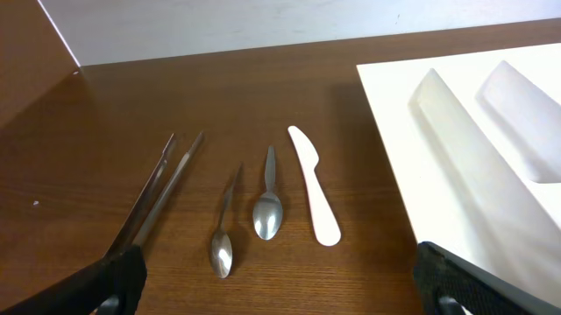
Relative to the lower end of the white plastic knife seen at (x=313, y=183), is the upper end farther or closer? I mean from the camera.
farther
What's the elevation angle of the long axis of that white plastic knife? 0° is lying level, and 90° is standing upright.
1 degree
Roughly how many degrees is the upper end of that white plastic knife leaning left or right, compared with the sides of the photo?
left by 15 degrees
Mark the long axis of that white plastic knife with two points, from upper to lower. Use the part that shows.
(x=297, y=124) and (x=330, y=246)
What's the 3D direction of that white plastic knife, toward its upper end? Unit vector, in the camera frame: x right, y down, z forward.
[-0.11, -0.68, 0.73]
